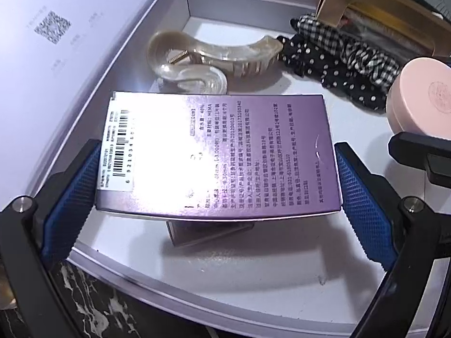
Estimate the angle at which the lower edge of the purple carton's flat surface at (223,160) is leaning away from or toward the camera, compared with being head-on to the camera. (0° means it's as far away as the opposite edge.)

toward the camera by 16°

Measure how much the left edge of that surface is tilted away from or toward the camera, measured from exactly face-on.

toward the camera by 2°

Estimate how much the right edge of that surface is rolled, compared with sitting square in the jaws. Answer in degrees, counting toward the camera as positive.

0

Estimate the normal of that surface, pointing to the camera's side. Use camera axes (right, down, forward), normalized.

x=0.05, y=-0.25, z=-0.97

